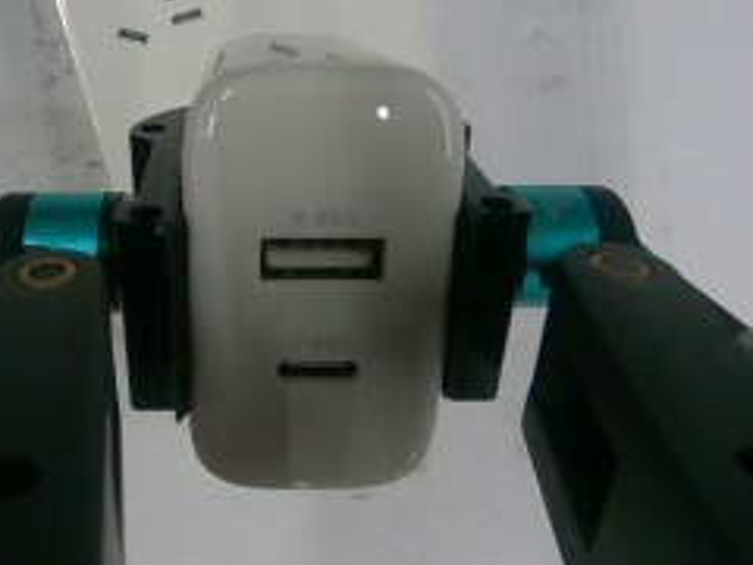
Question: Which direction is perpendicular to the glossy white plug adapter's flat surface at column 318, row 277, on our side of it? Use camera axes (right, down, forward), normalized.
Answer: [0.17, 0.37, -0.91]

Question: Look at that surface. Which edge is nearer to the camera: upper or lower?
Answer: upper

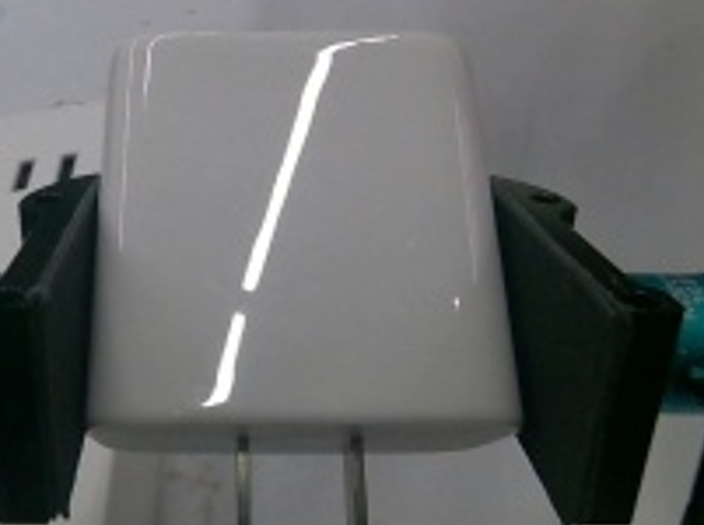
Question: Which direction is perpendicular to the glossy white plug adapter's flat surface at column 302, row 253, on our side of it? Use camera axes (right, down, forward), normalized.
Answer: [0.12, -0.30, -0.95]

